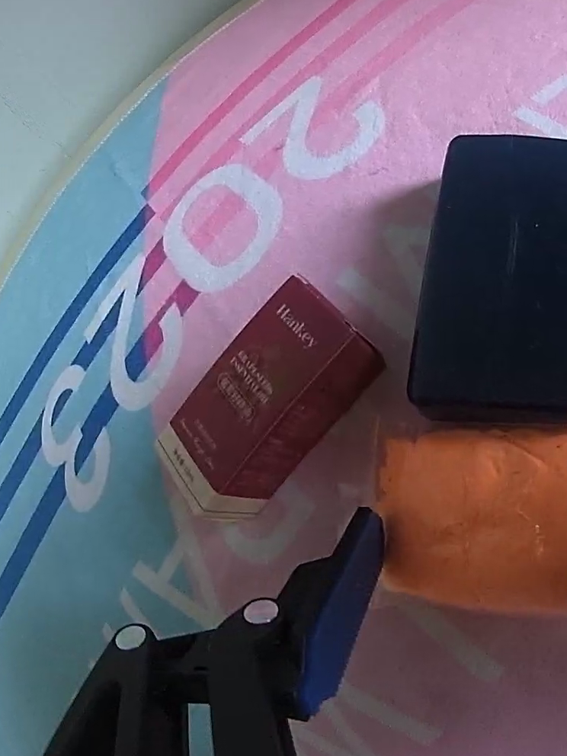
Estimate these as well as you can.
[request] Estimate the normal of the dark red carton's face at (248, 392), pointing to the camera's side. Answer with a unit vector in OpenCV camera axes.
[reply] x=-0.46, y=-0.26, z=-0.85
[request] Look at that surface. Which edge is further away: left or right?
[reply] Left
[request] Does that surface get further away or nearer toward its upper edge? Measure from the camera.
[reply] Further away
